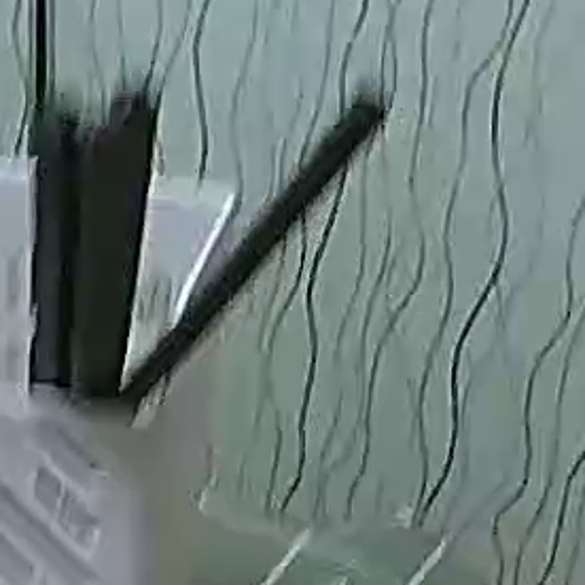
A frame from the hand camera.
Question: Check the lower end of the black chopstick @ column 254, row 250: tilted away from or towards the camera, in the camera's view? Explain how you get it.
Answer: Ends: lower column 126, row 403; upper column 380, row 96
Axis, upper to lower (right, down, forward): (-0.54, 0.60, 0.59)
Result: Away

